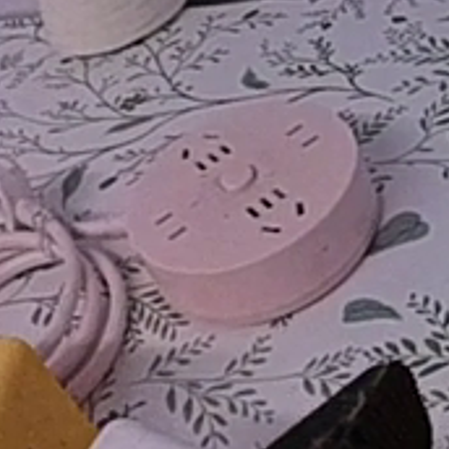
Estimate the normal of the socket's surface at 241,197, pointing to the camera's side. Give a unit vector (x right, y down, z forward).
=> [-0.37, -0.72, -0.58]
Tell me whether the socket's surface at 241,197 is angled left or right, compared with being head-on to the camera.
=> left
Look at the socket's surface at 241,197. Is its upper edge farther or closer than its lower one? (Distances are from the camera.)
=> farther
